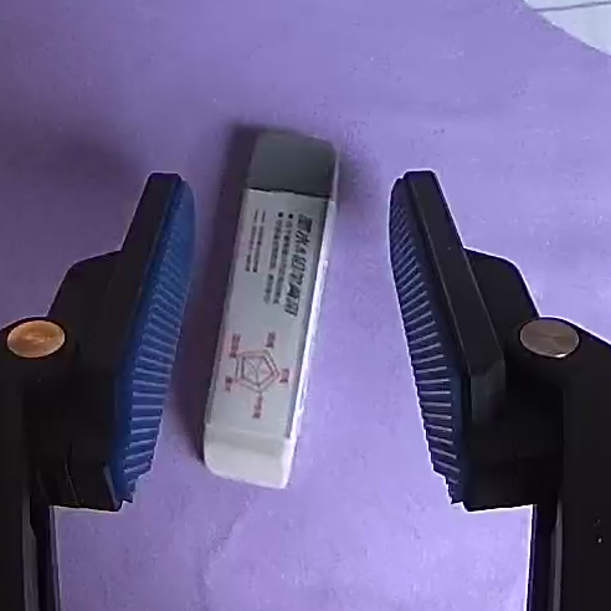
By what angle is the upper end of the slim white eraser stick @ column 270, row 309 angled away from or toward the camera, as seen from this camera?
Toward the camera by 3°

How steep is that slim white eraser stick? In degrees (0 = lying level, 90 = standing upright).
0°

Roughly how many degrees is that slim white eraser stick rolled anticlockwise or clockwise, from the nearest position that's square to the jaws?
Clockwise by 10°

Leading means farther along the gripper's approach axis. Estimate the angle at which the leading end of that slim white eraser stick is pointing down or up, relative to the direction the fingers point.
Up by 55°

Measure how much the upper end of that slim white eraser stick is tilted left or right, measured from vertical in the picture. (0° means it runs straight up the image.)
Right by 9°

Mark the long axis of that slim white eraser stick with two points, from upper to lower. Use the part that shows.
column 297, row 134 and column 242, row 483

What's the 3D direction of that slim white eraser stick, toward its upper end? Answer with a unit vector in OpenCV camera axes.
[0.15, -0.99, -0.04]

